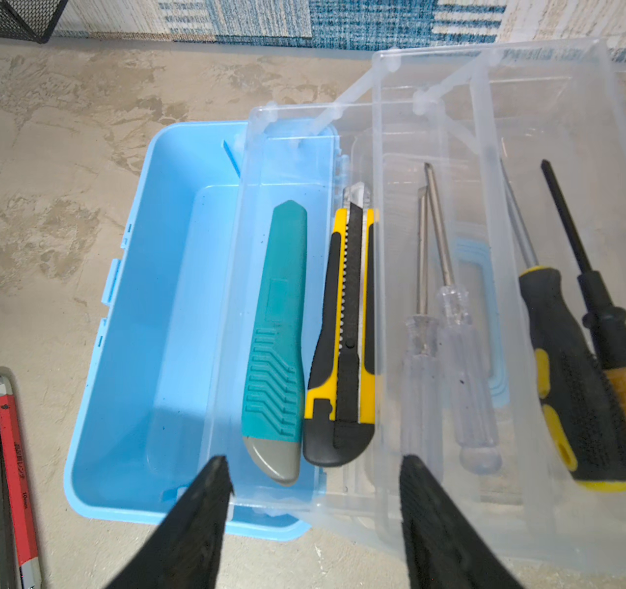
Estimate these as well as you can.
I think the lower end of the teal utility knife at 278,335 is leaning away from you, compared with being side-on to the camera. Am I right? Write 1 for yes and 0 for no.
0
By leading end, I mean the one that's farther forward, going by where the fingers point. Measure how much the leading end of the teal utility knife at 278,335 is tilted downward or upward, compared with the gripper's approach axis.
40° up
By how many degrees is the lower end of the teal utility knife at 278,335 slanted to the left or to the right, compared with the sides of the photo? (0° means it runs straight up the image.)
5° left
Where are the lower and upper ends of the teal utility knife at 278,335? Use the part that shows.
265,485 and 290,200
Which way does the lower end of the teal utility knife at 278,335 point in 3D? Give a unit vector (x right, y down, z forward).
x=-0.05, y=0.92, z=-0.38
